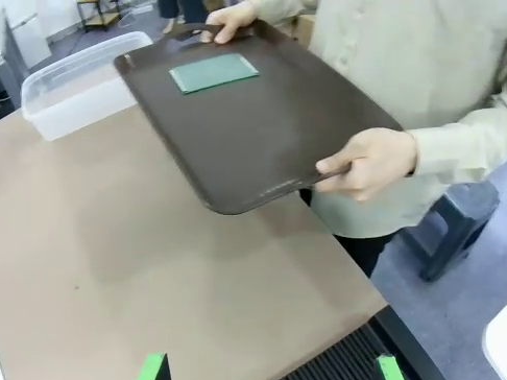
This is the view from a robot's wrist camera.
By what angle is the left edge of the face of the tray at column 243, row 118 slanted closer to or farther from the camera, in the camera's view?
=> Closer to the camera by 1°
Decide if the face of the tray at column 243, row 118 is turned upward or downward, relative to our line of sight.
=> Upward
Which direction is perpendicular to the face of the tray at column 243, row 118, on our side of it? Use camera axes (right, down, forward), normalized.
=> (0.03, -0.62, -0.78)
